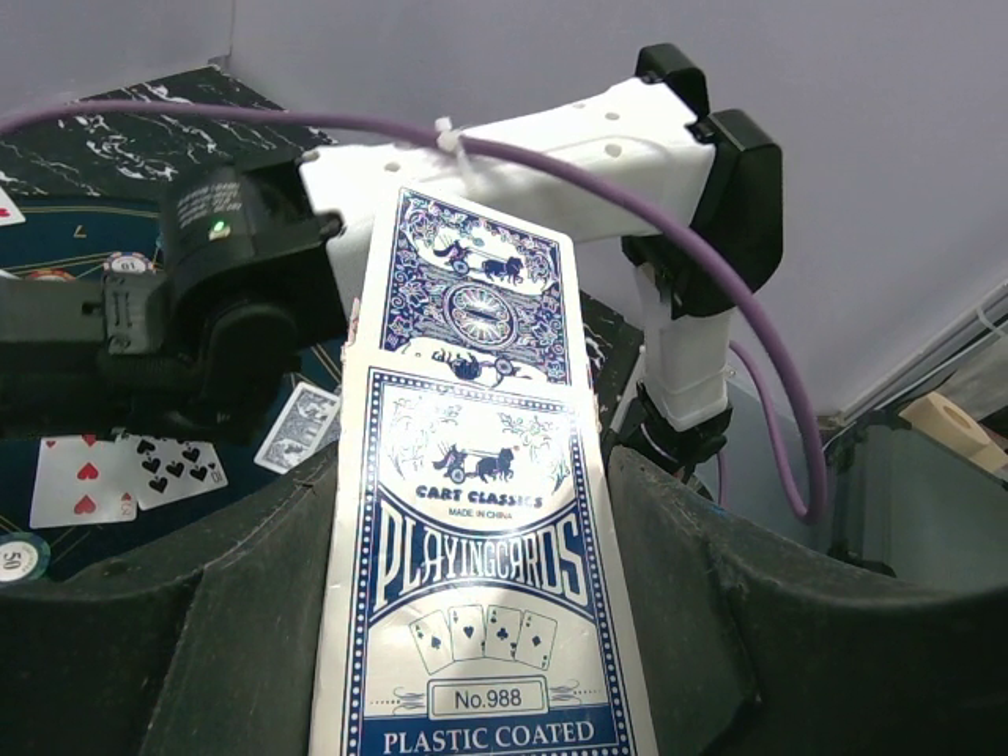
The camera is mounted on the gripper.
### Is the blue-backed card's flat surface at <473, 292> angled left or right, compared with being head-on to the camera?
Right.

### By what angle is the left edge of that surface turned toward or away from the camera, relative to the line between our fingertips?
24° toward the camera.

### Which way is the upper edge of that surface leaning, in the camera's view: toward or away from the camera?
Away from the camera.

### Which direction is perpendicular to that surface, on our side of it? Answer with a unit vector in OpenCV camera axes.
x=0.43, y=-0.54, z=-0.72

